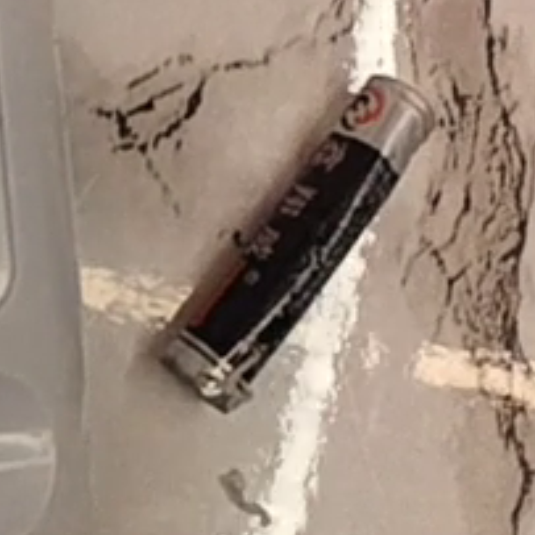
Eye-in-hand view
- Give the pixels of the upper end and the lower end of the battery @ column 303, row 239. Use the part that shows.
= column 412, row 87 and column 186, row 384
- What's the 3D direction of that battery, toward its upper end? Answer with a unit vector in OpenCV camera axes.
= (0.62, -0.77, 0.17)
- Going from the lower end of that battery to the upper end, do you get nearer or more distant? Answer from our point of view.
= more distant
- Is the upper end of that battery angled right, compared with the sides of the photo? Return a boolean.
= true
